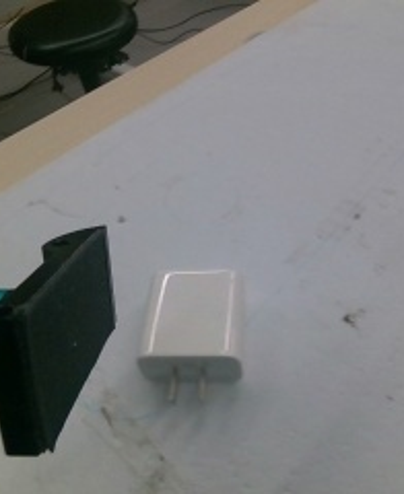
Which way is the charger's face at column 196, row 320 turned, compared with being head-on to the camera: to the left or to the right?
To the left
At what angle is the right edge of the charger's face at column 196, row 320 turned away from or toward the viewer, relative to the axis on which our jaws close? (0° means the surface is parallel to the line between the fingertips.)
4° toward the viewer
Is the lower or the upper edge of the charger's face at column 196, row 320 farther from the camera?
The upper edge
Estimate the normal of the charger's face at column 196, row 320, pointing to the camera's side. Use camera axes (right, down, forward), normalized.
(-0.14, -0.66, -0.73)
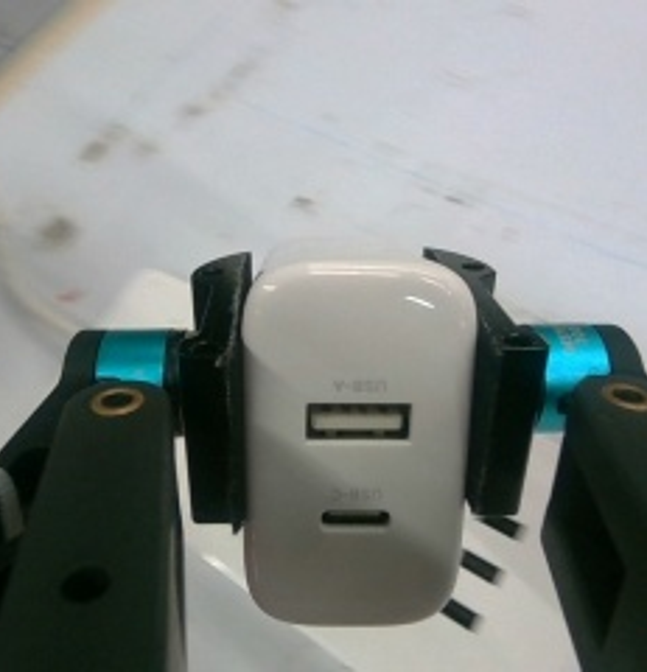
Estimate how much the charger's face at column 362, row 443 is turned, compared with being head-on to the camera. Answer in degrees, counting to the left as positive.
-5
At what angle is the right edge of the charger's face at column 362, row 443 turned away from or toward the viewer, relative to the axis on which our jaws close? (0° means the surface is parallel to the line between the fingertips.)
2° toward the viewer
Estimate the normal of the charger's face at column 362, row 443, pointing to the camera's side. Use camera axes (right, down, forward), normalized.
(0.02, 0.24, -0.97)
